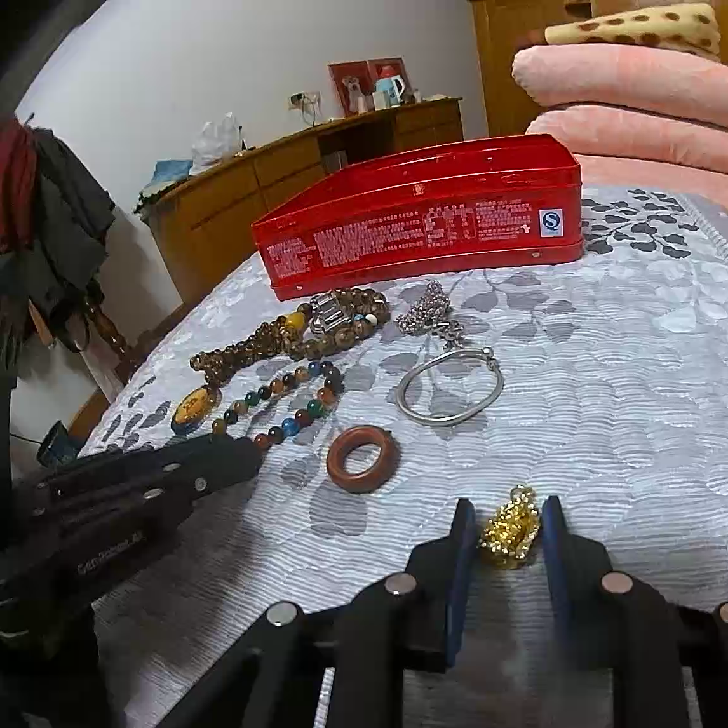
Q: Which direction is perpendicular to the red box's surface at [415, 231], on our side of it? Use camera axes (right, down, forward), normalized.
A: x=-0.28, y=0.62, z=-0.73
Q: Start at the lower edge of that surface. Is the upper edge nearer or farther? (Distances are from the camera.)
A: Nearer
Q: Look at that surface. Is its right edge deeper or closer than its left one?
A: Closer
